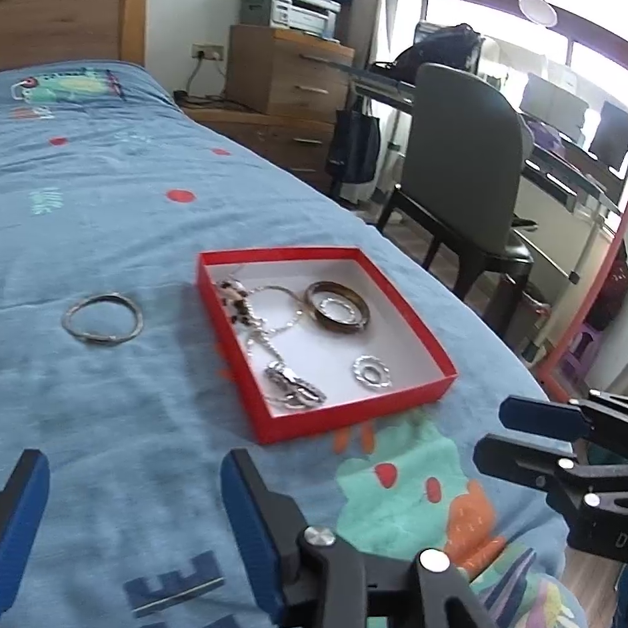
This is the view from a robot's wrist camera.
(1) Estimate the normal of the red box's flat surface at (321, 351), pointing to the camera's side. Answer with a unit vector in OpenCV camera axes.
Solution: [0.29, -0.74, -0.61]
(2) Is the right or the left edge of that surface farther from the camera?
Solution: right
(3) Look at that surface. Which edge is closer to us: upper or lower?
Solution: lower
